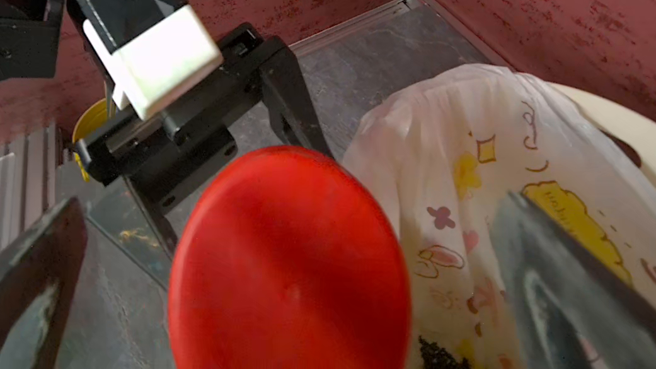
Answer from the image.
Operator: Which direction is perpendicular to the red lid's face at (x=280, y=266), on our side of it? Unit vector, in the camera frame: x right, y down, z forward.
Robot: (0.14, -0.02, -0.99)
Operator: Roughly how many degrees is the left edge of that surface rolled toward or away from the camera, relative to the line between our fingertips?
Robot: Toward by 3 deg
